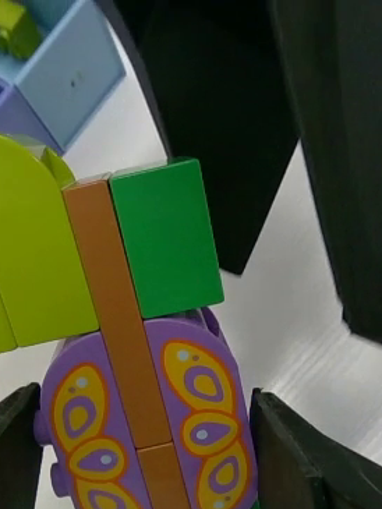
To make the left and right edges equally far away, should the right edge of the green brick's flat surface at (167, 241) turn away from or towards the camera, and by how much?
Turn it 7° towards the camera
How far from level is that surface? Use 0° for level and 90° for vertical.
33°
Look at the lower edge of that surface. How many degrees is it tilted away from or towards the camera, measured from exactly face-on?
5° away
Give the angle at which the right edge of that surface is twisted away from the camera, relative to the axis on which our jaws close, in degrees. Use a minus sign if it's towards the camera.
7
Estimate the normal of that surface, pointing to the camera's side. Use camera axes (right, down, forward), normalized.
[0.16, 0.11, -0.98]
